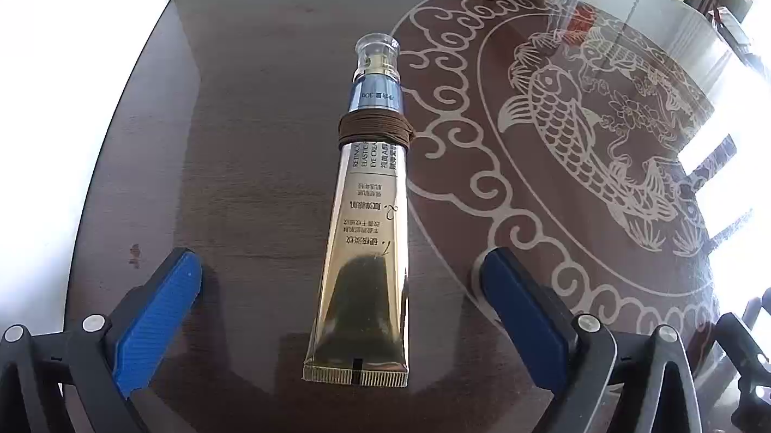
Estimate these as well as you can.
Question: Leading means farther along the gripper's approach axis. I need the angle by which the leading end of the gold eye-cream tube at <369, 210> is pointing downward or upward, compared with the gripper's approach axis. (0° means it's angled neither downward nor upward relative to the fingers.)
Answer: Up by 46 deg

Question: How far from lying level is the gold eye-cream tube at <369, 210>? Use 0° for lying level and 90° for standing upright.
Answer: 6 deg

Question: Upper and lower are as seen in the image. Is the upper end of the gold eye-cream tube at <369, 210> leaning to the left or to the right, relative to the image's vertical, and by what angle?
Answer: Right by 4 deg

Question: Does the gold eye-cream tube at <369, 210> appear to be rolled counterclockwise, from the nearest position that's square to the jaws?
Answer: No

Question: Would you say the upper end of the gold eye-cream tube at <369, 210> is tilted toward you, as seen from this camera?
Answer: No

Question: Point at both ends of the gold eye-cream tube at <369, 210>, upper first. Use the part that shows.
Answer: <379, 33> and <353, 386>

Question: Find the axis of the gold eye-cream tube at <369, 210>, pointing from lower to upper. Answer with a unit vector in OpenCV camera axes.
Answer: [0.05, -0.94, 0.33]

